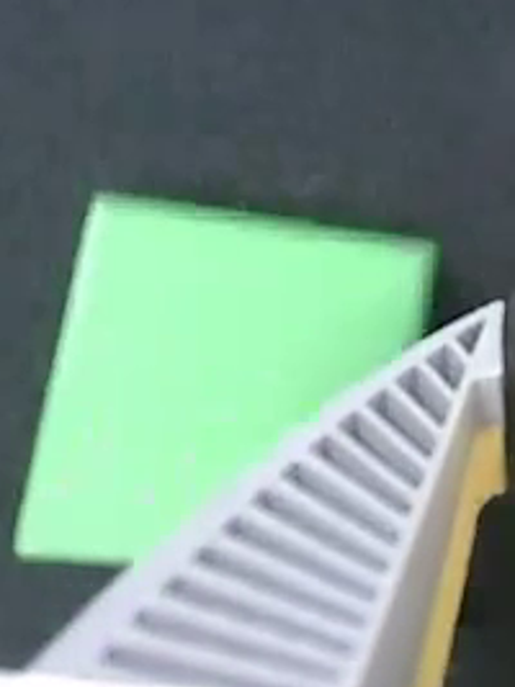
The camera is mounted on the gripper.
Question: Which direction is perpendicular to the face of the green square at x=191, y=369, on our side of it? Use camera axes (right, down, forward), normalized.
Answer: [-0.03, -0.05, -1.00]

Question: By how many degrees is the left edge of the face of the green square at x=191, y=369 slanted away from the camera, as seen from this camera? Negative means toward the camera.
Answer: 5

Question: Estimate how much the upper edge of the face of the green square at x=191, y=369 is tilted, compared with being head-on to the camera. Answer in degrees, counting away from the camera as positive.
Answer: 2

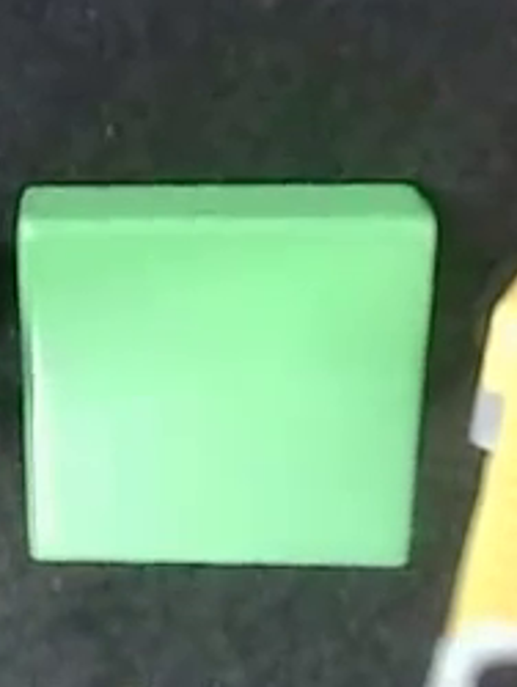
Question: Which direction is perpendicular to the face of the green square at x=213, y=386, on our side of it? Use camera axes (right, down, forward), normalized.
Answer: [0.09, 0.48, -0.87]

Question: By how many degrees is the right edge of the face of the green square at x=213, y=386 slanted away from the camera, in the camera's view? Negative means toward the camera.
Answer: 4

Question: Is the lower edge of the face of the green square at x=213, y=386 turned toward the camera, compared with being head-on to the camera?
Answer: no

